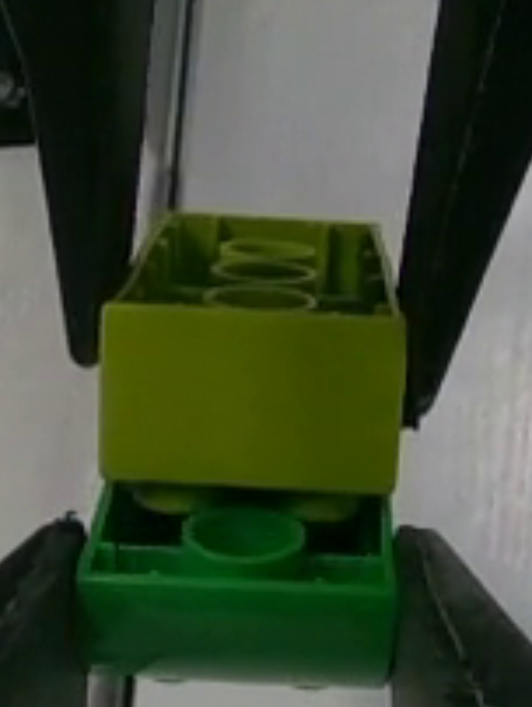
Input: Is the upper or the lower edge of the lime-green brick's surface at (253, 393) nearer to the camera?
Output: The upper edge.
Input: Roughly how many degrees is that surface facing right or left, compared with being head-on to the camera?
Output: 2 degrees left.
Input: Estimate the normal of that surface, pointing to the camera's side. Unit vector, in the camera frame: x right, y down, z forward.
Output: (-0.03, 0.19, -0.98)
